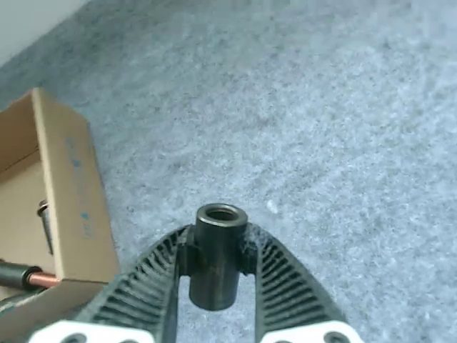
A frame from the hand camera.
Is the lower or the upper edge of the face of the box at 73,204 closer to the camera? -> lower
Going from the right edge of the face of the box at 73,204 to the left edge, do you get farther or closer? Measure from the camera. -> closer
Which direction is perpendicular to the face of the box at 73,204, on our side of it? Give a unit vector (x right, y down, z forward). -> (0.86, -0.48, -0.16)
